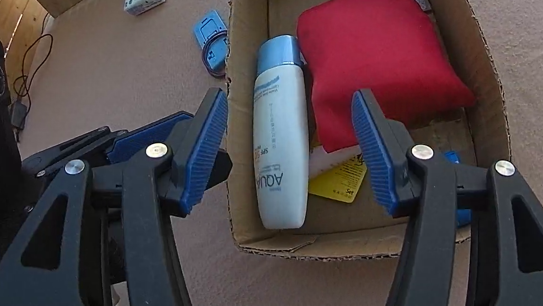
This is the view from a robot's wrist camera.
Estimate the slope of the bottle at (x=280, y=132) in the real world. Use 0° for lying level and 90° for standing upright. 1°
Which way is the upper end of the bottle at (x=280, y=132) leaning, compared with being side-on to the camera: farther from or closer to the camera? farther from the camera
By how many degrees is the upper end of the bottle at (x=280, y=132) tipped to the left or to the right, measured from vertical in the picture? to the left by 2°
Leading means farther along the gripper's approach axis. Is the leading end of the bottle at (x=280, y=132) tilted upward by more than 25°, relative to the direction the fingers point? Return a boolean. true
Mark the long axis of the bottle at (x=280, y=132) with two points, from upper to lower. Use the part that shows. (x=277, y=35) and (x=283, y=228)
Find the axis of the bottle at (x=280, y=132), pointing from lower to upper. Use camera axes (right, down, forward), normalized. x=-0.02, y=-0.99, z=0.11
